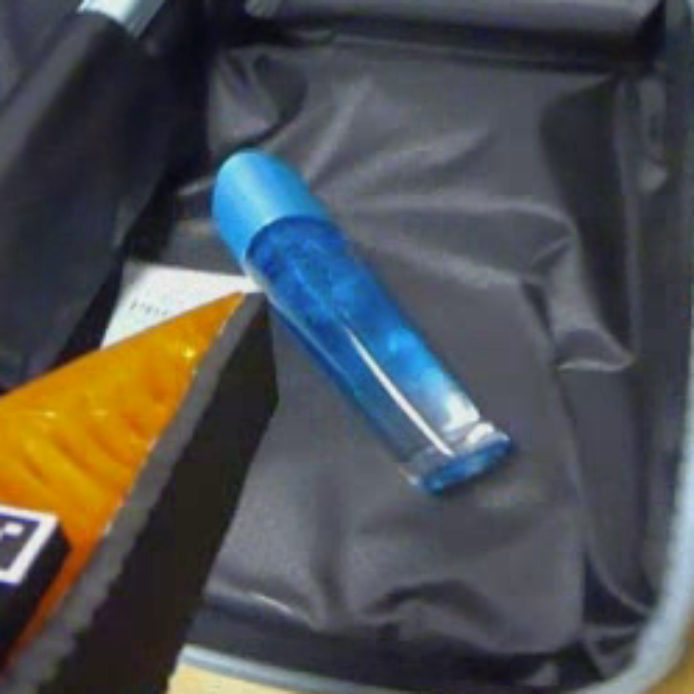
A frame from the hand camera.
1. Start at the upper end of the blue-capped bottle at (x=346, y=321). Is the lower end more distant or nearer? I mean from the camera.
nearer
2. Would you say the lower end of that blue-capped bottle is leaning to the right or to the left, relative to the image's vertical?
right
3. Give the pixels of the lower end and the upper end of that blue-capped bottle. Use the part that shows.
(x=475, y=477) and (x=229, y=157)
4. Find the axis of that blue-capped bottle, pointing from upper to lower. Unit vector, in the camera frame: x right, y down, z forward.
[0.52, 0.82, -0.23]
